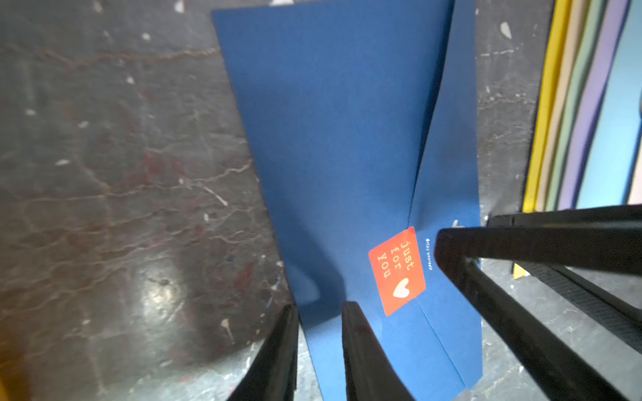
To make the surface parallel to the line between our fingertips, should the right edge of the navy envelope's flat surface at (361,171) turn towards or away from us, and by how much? Turn it 19° towards us
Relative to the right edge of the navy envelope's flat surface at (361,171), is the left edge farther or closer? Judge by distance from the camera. Closer
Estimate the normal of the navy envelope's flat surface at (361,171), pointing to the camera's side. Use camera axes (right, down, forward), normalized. [0.34, 0.21, -0.92]
